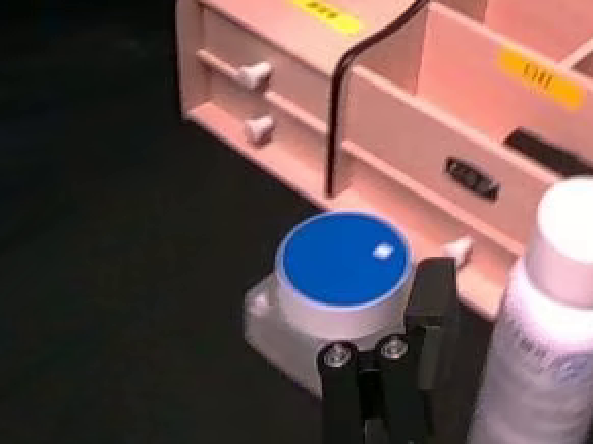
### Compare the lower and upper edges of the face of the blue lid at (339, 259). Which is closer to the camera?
Lower

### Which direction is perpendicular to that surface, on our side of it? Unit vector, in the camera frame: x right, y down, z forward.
[-0.01, -0.70, -0.72]

